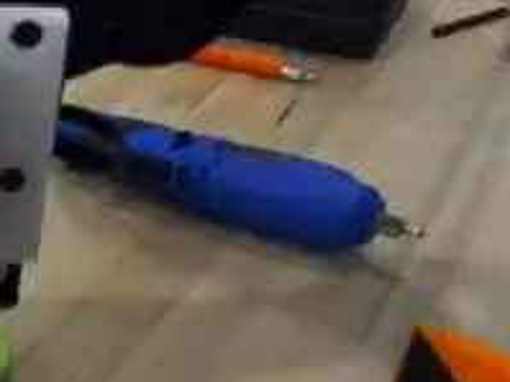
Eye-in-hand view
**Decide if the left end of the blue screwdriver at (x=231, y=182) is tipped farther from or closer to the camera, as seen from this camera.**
farther

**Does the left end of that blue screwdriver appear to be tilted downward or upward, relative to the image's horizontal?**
up

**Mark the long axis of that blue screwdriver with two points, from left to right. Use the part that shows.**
(x=57, y=130) and (x=421, y=239)

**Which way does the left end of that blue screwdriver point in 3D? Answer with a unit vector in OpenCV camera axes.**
(-0.91, -0.30, 0.29)

